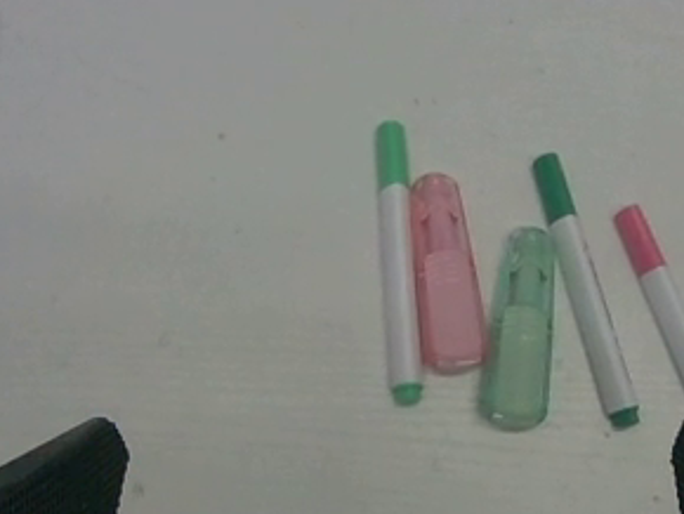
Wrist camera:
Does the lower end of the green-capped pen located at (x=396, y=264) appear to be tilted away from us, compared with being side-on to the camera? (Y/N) N
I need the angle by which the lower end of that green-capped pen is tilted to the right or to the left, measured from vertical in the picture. 3° right
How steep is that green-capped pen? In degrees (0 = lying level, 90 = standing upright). 0°
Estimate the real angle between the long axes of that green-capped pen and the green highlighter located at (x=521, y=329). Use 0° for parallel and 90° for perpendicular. 12°
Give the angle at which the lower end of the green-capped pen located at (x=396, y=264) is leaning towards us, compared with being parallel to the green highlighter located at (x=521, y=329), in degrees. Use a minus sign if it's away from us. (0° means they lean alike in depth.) -4
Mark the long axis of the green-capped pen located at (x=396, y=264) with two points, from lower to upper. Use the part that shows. (x=404, y=404) and (x=388, y=121)
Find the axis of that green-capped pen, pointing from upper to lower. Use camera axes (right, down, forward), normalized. (0.03, 0.95, -0.32)
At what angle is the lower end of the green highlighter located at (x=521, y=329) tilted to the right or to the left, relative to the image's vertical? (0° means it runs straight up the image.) 6° left
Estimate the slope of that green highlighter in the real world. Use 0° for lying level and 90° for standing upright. 4°
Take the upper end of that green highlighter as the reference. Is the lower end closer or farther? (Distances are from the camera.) closer
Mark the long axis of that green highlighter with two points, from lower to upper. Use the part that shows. (x=511, y=431) and (x=530, y=226)
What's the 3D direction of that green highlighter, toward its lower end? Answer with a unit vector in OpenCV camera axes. (-0.16, 0.91, -0.38)
